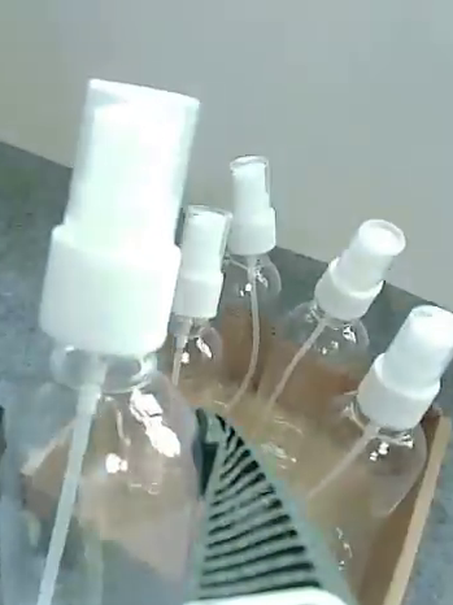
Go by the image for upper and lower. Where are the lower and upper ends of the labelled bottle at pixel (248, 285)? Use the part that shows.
(244, 412) and (253, 156)
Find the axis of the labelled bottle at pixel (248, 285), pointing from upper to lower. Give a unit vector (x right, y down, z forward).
[0.00, 0.79, 0.61]
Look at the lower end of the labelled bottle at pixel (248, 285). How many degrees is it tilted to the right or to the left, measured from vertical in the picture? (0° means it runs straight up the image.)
2° left
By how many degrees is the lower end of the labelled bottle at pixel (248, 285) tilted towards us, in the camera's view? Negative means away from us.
-38
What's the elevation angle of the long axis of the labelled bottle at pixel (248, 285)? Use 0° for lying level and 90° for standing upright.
79°
